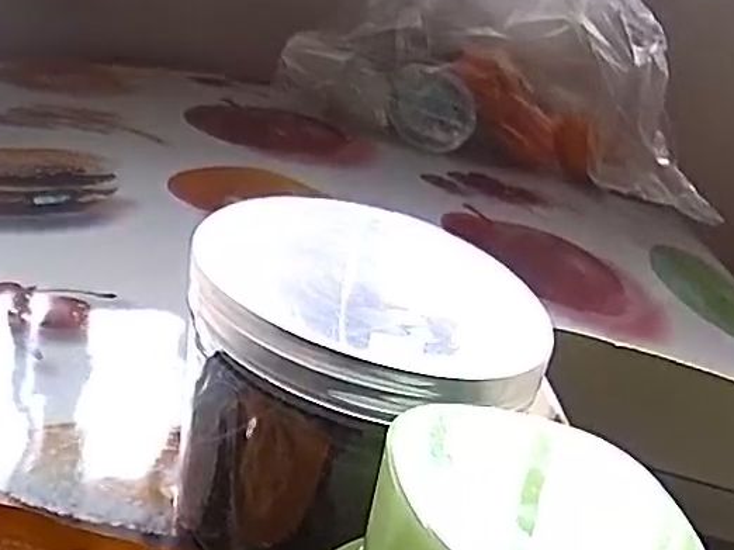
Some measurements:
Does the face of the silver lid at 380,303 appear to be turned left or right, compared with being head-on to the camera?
Right.
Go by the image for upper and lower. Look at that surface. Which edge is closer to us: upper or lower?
Lower.
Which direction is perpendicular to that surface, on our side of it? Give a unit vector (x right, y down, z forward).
[0.19, -0.88, -0.44]
